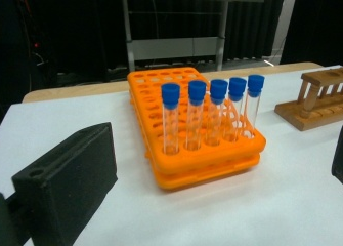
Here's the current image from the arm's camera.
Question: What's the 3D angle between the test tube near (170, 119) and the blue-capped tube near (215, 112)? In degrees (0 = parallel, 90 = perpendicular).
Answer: 6 degrees.

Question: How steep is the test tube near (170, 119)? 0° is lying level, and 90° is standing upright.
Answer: 89 degrees.

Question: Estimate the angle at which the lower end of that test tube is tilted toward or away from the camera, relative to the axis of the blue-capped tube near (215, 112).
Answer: Toward by 5 degrees.

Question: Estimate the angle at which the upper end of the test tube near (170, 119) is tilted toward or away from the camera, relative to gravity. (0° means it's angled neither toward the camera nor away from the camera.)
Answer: Toward by 1 degree.

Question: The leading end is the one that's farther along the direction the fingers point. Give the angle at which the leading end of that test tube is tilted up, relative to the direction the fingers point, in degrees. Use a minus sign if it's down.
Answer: -75

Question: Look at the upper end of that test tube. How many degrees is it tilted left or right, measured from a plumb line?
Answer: 0 degrees.

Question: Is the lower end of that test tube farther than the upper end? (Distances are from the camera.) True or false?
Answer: True.

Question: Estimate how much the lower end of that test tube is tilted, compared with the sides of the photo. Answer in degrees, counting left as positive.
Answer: -1

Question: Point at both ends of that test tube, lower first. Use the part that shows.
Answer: (170, 154) and (170, 83)

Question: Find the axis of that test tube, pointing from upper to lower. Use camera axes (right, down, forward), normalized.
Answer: [0.01, 0.84, 0.55]

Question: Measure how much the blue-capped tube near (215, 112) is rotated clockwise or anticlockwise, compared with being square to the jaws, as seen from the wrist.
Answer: Clockwise by 3 degrees.

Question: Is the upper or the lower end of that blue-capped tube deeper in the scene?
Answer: Lower.

